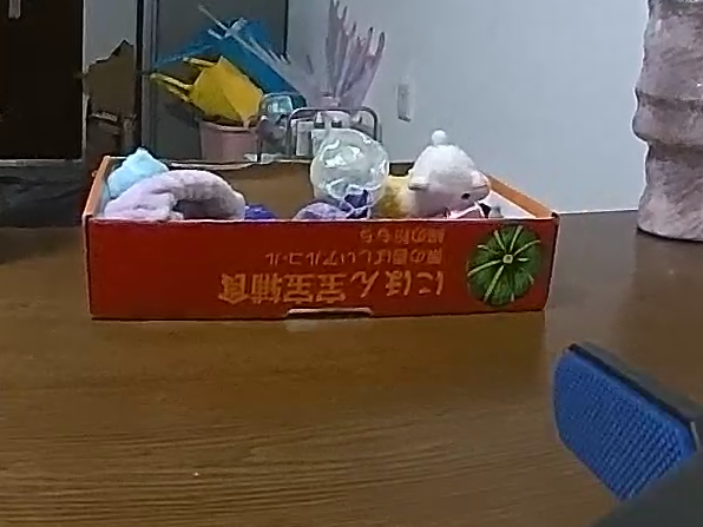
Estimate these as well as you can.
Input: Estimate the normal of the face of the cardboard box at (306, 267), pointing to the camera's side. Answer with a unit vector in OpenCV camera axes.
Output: x=0.20, y=0.34, z=-0.92
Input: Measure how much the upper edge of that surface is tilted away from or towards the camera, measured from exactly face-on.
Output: Towards the camera by 21°.
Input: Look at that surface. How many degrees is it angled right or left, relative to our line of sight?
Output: Right by 10°.
